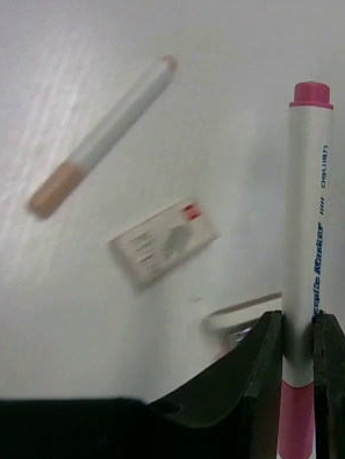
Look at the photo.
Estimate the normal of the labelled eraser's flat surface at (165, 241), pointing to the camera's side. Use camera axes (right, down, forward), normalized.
(0.31, -0.15, -0.94)

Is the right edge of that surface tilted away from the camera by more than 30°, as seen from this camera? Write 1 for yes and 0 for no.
0

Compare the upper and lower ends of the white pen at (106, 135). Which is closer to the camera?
the lower end

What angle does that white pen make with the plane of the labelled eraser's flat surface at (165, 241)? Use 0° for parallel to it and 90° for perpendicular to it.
3°

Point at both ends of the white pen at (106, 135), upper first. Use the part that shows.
(175, 60) and (34, 213)

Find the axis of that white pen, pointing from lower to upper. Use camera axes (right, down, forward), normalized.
(0.54, -0.77, 0.35)

